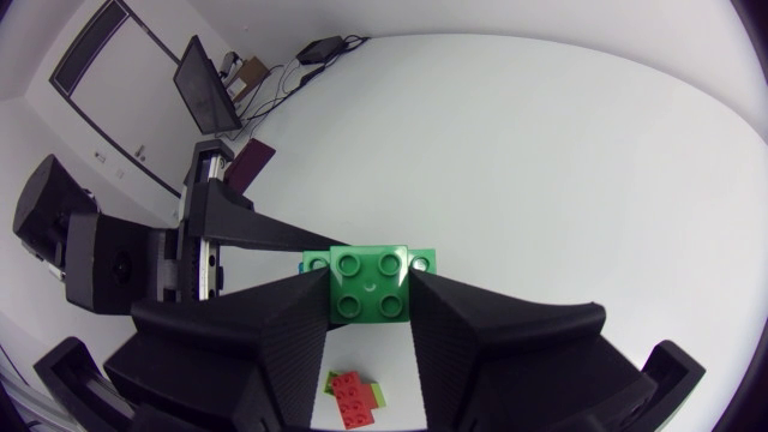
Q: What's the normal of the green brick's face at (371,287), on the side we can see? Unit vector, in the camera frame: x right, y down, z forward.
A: (0.03, -0.13, -0.99)
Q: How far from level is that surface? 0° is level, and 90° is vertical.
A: 38 deg
